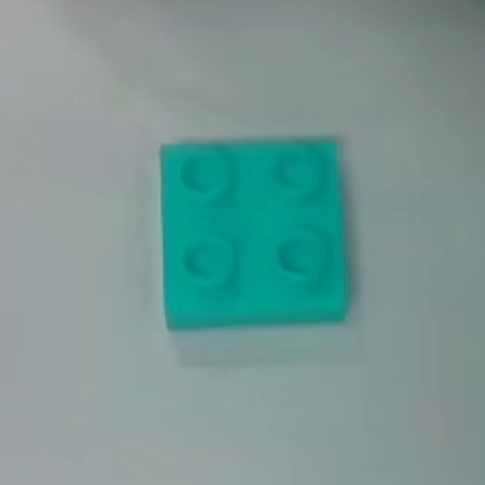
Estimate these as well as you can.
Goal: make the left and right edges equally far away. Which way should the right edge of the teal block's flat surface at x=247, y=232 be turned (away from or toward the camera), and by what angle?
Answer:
turn it 2 degrees away from the camera
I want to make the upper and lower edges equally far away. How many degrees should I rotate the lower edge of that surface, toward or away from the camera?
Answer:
turn it 22 degrees away from the camera
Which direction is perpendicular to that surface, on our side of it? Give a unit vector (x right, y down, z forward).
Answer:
x=-0.04, y=-0.36, z=-0.93
